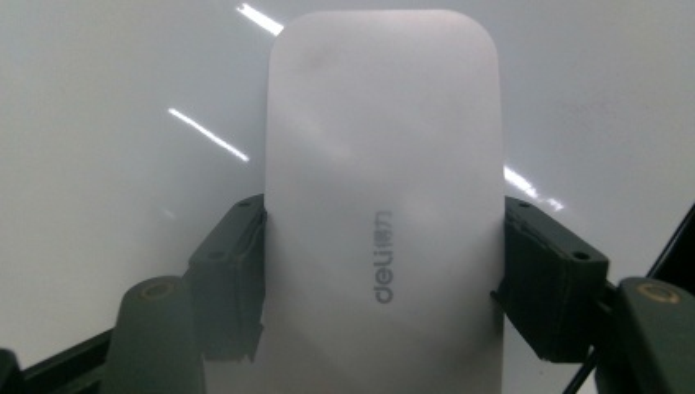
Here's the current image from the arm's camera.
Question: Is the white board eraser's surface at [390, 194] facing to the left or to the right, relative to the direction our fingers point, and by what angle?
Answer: left by 2°

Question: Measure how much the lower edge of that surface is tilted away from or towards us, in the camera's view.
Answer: towards by 6°

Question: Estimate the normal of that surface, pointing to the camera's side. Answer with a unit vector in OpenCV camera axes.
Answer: x=-0.03, y=-0.10, z=-0.99

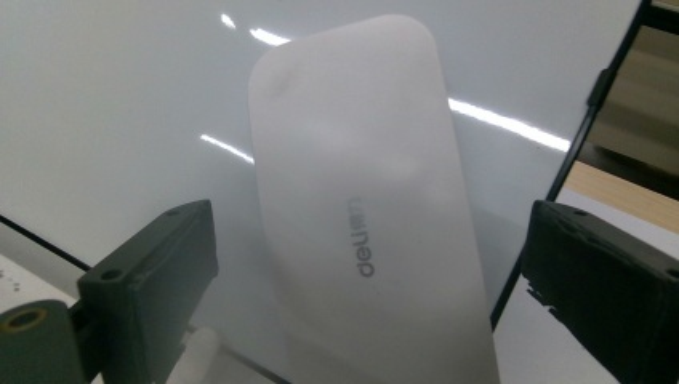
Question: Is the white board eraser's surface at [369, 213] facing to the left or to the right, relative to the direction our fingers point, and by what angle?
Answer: left by 12°

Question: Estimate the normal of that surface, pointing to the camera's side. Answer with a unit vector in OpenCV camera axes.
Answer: x=-0.19, y=-0.04, z=-0.98

